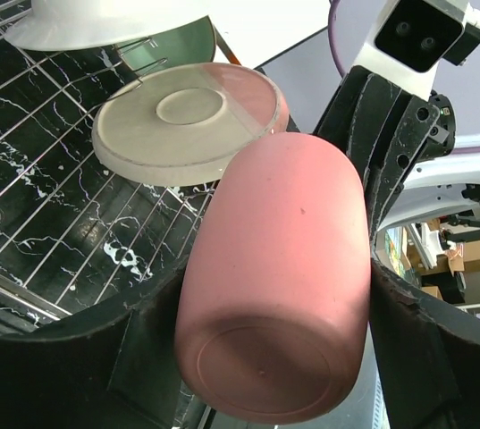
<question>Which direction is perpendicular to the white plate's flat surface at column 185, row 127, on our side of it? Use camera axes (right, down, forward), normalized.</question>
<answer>(-0.18, -0.63, -0.76)</answer>
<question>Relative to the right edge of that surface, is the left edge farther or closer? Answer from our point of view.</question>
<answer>farther</answer>
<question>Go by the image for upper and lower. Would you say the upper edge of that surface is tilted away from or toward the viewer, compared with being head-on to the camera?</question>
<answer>away from the viewer</answer>
